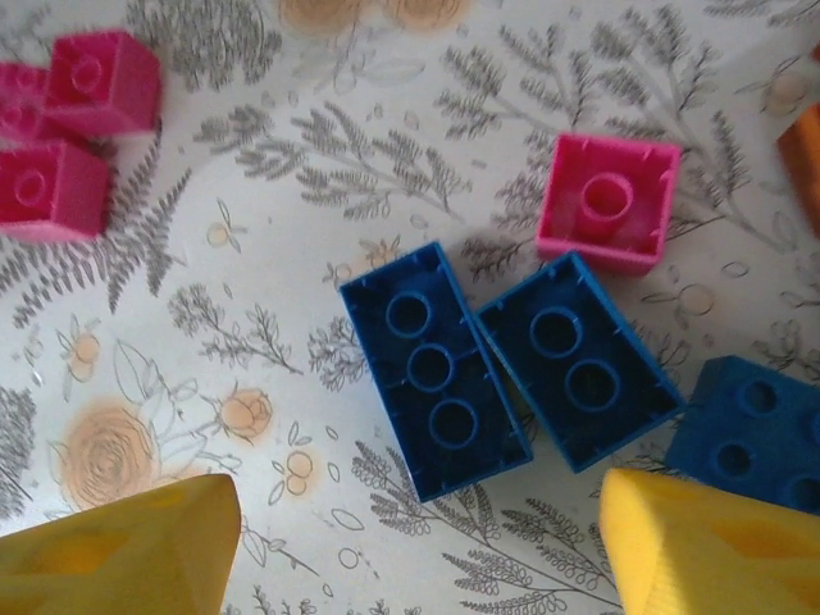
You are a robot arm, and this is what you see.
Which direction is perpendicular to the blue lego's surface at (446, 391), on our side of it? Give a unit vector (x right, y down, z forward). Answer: x=-0.23, y=-0.20, z=-0.95
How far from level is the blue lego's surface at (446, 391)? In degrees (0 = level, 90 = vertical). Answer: 2°.
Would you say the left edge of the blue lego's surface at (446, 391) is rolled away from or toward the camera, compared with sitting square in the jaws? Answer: Away from the camera.
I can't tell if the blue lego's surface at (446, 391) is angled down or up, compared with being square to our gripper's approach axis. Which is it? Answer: Up.
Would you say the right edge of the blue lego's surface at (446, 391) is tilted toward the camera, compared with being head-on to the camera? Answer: Yes.
